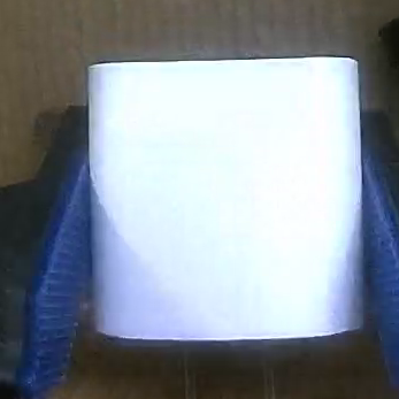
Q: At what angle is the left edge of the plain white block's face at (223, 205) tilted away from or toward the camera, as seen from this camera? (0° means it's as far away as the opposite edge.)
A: 5 deg away
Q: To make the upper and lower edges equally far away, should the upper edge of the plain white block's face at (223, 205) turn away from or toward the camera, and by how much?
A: turn it 7 deg away from the camera
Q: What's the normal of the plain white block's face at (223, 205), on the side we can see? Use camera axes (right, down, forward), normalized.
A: [-0.11, 0.12, -0.99]
